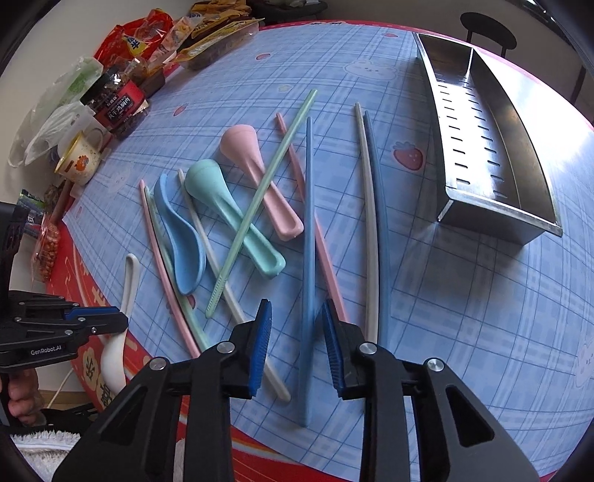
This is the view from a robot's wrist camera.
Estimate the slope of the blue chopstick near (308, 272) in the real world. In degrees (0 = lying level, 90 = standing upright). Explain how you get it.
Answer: Ends: lower (303, 426); upper (309, 116)
Axis, upper to lower (right, down, forward): x=-0.03, y=0.94, z=-0.35
Up: x=-0.24, y=-0.35, z=-0.91
Result: 0°
